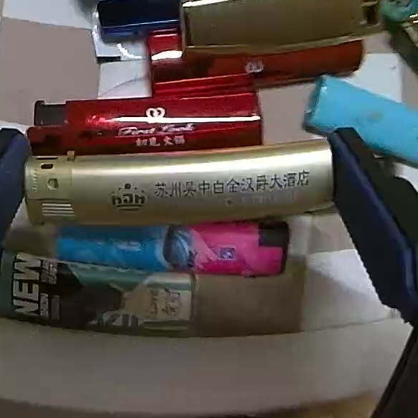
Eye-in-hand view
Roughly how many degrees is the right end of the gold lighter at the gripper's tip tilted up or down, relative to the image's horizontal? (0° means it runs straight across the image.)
Up by 4 degrees.

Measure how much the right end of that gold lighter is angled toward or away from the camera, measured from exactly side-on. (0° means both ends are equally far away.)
Toward by 4 degrees.

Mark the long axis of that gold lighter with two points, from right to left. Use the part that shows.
332,171 and 25,194

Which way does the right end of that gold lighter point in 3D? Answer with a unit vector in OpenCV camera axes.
[1.00, -0.09, 0.00]

